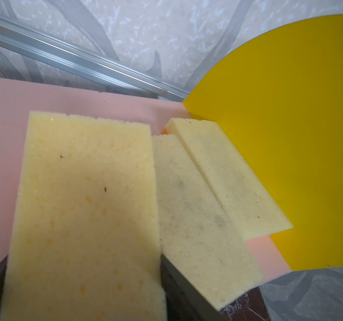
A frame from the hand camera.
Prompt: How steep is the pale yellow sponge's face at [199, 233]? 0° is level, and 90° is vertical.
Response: 1°

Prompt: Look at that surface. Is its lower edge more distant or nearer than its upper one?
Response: Nearer

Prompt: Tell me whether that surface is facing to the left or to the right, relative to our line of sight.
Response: To the right

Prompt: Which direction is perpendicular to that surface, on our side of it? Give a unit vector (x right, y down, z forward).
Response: x=0.58, y=-0.55, z=-0.60

